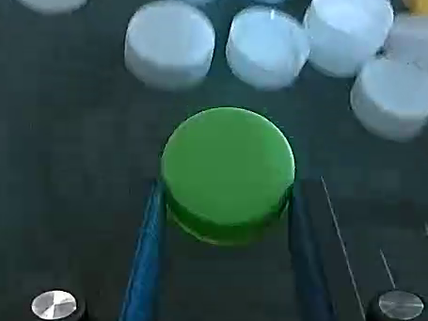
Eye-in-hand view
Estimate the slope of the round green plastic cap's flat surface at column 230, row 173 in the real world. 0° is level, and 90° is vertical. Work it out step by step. Normal (right, down, forward): [-0.01, -0.48, -0.88]
Up: [0.16, -0.53, -0.83]
Result: 11 degrees.
